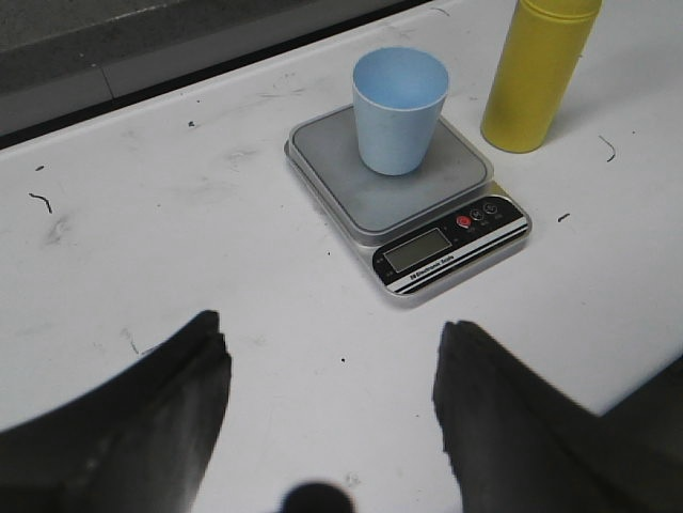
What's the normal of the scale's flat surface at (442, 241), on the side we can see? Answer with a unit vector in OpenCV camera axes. (0.07, -0.49, -0.87)
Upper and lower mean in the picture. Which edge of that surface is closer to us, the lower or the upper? lower
